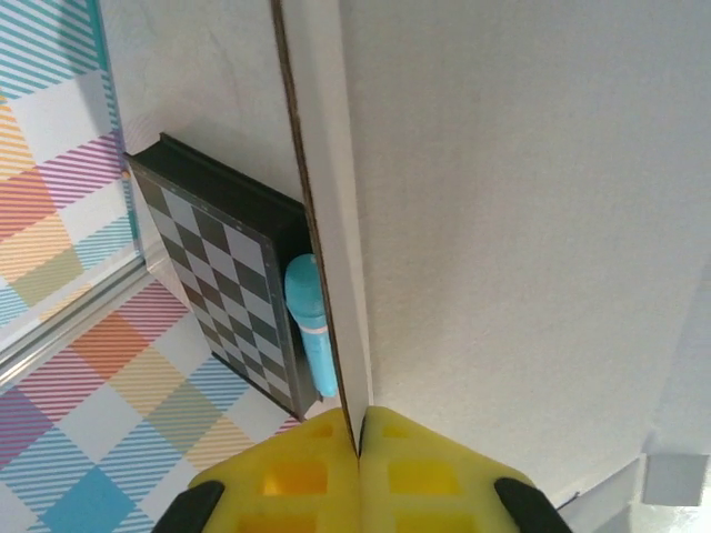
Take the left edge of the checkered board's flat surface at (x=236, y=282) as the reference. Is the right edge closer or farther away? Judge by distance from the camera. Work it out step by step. Normal (right, down, forward): x=-0.58, y=0.60, z=-0.55
Result: Closer.
